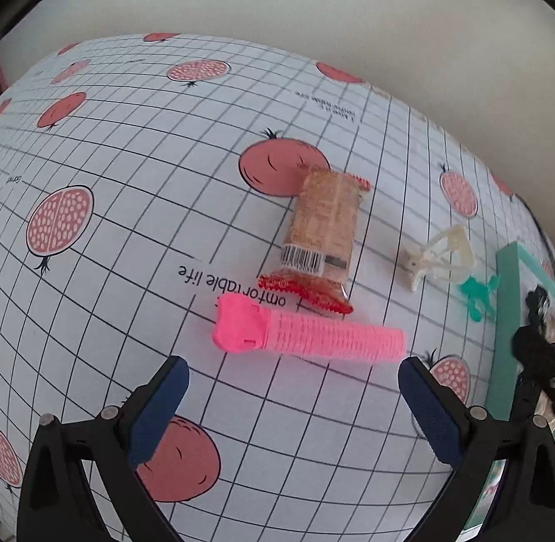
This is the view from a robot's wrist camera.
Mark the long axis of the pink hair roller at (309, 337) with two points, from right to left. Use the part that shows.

(406, 349) and (213, 321)

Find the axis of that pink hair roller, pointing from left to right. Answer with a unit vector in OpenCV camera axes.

(0.97, 0.21, 0.16)

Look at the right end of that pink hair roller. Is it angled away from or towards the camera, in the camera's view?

away

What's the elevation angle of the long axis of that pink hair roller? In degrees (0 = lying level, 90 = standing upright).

2 deg

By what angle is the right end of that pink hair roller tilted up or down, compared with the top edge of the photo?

8 deg down

